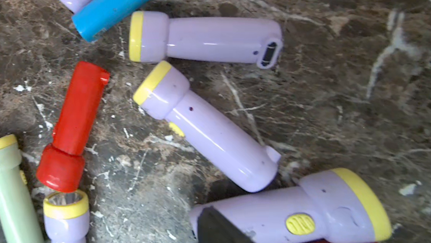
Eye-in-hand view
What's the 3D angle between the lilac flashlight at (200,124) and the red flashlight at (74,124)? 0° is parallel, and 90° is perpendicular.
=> 66 deg
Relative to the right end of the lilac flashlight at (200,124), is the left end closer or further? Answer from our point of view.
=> closer
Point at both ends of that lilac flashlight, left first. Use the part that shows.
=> (147,76) and (267,184)
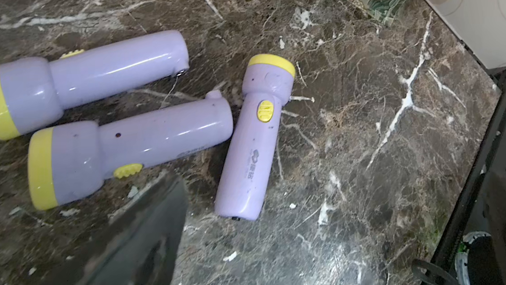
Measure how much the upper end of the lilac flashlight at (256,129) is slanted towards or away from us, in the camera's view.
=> 12 deg away from us
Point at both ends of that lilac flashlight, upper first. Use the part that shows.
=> (272,54) and (236,218)
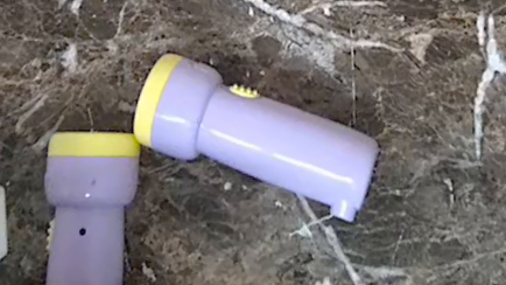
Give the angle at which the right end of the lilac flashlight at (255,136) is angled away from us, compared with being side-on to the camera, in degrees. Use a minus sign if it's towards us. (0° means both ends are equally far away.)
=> -7
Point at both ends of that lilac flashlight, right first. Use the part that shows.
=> (370,180) and (141,92)
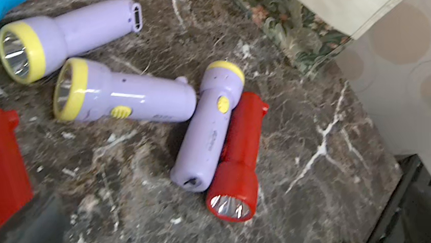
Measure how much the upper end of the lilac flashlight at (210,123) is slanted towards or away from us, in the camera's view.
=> 31 deg away from us
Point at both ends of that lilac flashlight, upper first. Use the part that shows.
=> (229,62) and (188,191)
